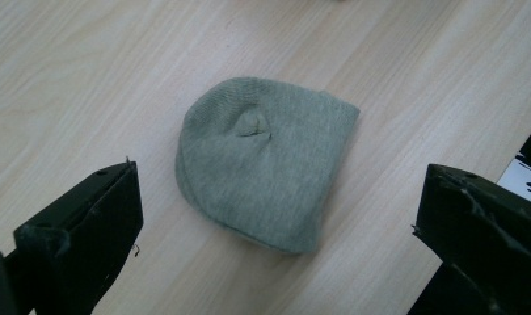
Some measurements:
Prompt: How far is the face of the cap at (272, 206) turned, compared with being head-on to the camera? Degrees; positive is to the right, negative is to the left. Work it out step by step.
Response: Normal (right, down, forward): x=0.08, y=-0.19, z=-0.98
Result: 6

